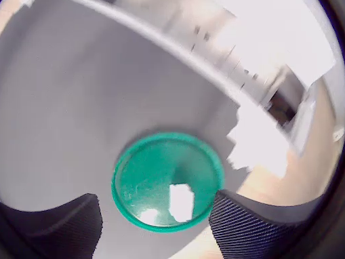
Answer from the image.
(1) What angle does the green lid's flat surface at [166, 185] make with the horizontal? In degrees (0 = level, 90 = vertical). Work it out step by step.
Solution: Normal (right, down, forward): [0.13, -0.01, -0.99]
Up: [0.14, 0.00, -0.99]
Result: 0°
